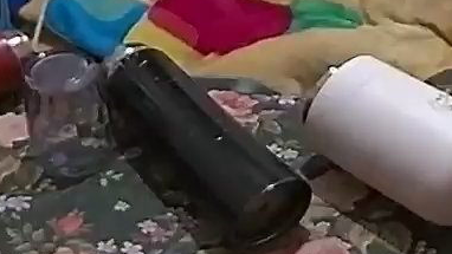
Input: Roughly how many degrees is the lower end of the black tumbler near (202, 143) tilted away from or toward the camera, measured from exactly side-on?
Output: 40 degrees toward.
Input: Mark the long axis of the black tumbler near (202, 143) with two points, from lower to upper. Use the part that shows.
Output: (288, 230) and (119, 52)
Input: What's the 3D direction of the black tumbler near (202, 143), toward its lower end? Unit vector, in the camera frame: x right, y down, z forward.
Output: (0.54, 0.57, -0.62)
